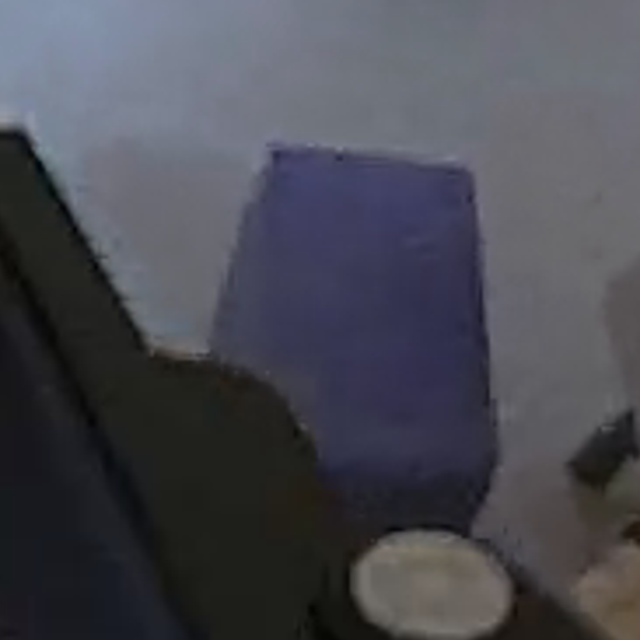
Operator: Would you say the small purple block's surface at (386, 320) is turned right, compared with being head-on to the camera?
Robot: yes
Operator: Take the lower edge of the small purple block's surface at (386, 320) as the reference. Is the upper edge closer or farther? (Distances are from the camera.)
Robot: farther
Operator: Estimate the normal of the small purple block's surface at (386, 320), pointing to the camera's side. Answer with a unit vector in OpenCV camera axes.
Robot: (0.24, -0.66, -0.71)
